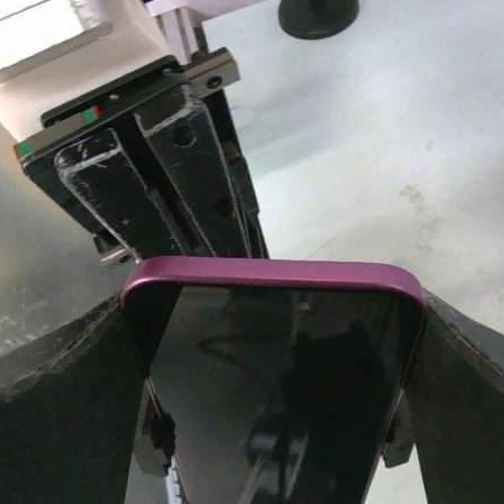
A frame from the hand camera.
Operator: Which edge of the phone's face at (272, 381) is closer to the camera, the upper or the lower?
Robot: upper
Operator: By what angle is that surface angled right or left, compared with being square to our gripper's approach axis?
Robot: 3 degrees left
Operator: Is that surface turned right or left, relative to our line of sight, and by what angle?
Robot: 6 degrees left
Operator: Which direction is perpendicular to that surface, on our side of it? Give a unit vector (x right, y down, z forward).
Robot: (-0.10, 0.56, -0.82)
